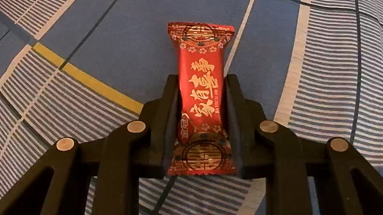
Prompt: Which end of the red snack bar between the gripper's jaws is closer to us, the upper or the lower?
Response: Lower.

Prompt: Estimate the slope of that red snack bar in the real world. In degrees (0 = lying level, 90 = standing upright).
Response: 8°.

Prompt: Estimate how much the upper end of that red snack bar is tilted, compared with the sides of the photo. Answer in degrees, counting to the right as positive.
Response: -2

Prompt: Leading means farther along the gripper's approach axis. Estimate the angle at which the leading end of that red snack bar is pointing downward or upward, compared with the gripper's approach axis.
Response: Up by 42°.

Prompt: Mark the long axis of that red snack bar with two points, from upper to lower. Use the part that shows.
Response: x=199, y=21 and x=205, y=175

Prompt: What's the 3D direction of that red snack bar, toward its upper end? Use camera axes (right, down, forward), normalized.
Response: [-0.01, -0.98, 0.20]

